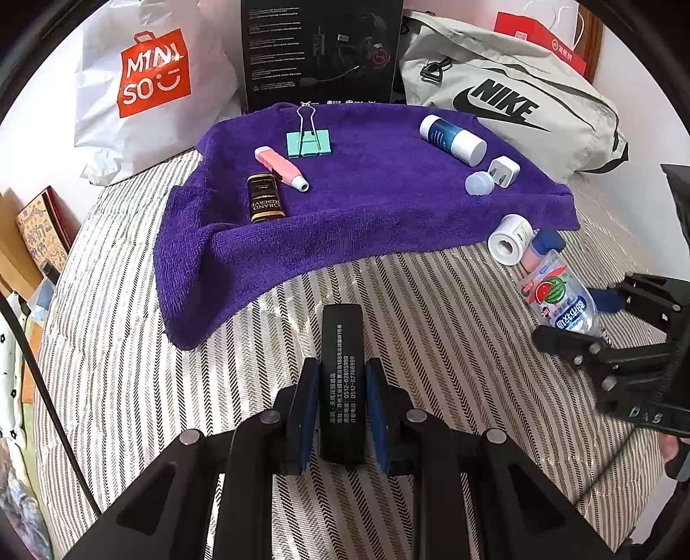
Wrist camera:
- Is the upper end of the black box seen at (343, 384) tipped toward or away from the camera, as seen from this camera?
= away
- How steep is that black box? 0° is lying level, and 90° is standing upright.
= 3°
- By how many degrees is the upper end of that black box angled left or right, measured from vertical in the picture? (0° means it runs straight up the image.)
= 1° right
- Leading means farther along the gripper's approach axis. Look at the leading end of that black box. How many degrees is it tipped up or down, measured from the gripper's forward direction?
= 45° up
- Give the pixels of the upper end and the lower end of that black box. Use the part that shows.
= (344, 304) and (341, 464)
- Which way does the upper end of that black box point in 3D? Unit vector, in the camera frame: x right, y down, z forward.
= x=0.02, y=-0.83, z=0.56
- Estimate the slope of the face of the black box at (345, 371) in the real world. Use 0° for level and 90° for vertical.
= 3°
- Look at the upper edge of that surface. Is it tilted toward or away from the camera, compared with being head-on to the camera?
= away
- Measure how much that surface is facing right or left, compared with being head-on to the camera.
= 4° right
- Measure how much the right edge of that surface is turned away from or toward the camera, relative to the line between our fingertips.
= 2° away
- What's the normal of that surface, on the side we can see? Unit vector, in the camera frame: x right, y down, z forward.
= x=0.07, y=-0.56, z=-0.82
